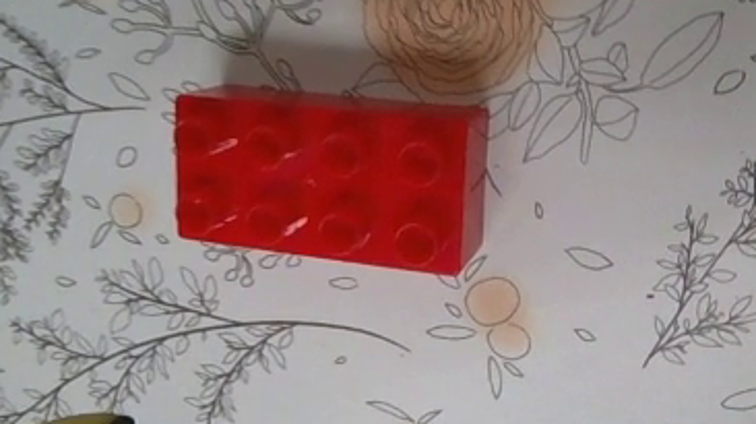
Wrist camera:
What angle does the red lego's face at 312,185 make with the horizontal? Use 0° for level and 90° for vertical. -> 2°
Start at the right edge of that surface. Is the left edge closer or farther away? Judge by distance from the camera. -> farther away
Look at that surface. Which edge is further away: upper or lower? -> lower
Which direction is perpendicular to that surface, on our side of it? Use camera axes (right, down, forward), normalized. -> x=-0.35, y=0.24, z=-0.91
